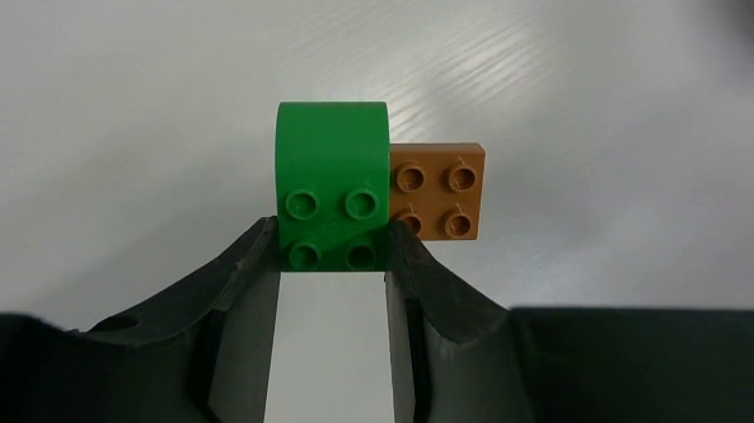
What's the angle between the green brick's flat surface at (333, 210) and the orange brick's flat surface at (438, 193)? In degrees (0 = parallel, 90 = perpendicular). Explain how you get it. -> Normal (right, down, forward): x=0.09, y=0.39, z=-0.91
Other normal: x=0.13, y=0.34, z=-0.93
Result: 4 degrees
